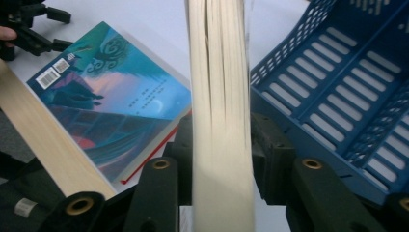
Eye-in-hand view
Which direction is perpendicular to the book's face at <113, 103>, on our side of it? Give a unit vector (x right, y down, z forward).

(-0.09, -0.34, -0.94)

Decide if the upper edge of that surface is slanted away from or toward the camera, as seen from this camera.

away from the camera

